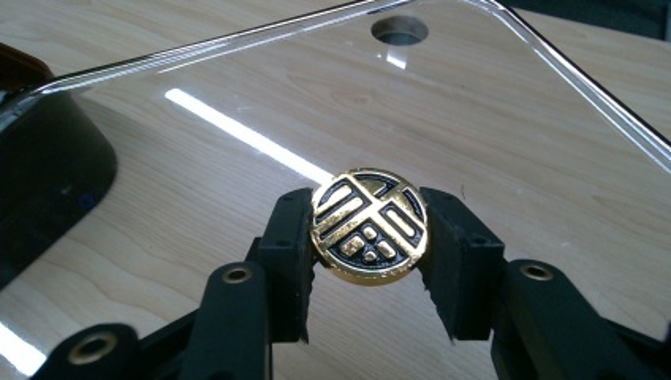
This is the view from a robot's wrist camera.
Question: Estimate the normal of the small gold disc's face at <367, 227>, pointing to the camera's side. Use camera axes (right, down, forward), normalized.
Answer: x=-0.08, y=-0.56, z=-0.82

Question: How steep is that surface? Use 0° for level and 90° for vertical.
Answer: 3°.

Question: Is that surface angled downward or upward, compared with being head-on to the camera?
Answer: Up.

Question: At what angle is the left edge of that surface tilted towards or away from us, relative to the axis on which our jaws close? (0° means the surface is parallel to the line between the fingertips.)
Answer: Away by 5°.

